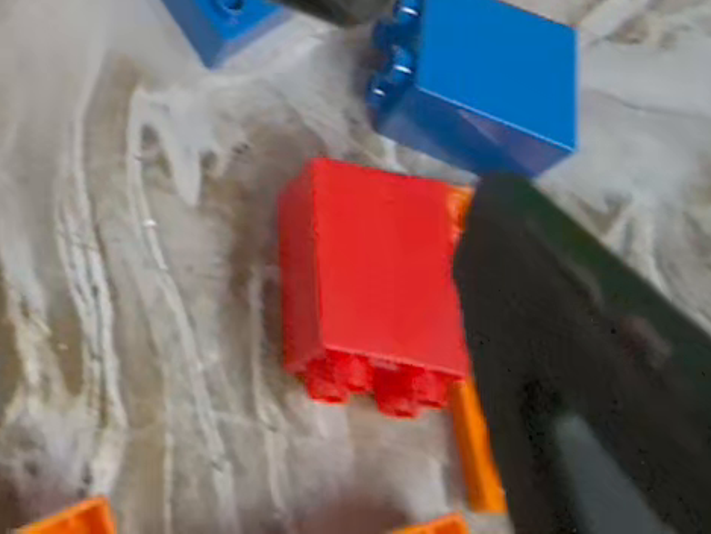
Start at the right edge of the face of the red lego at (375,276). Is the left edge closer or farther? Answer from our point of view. closer
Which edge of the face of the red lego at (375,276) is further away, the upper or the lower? upper
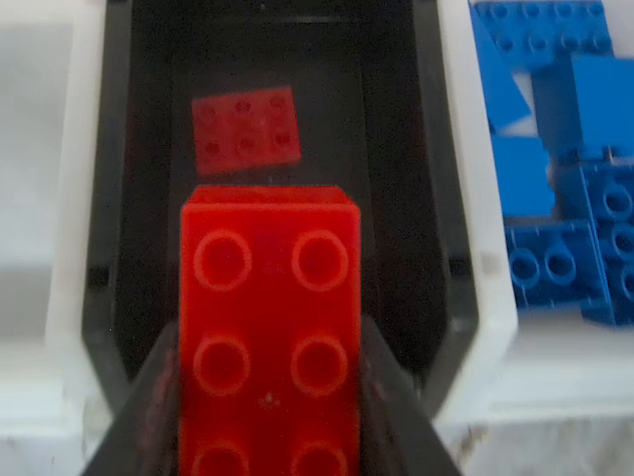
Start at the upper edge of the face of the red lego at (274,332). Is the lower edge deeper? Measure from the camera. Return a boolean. true
